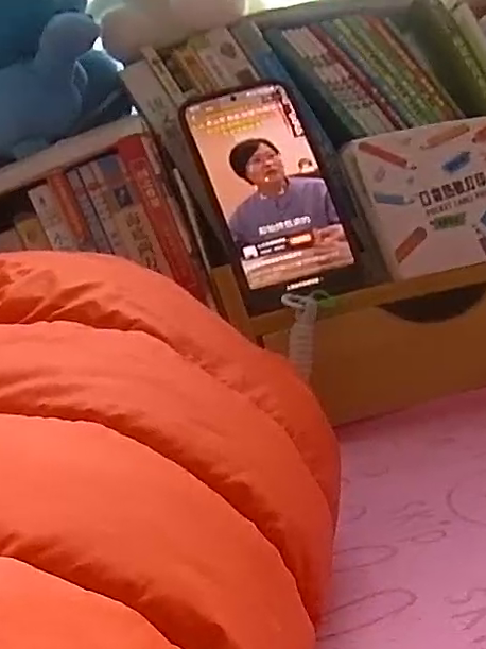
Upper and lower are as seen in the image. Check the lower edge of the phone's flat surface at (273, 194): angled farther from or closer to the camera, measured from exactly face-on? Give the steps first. Normal (right, down, forward): x=-0.01, y=-0.23, z=-0.97
Result: closer
